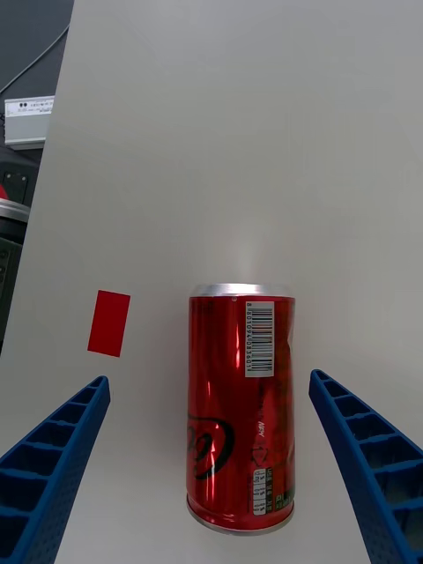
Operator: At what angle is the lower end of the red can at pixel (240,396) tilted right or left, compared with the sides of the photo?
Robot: 3° left.
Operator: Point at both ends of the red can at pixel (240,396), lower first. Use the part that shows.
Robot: (232,531) and (246,284)
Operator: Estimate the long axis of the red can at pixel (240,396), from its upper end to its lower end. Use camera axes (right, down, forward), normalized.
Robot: [-0.06, 1.00, -0.08]
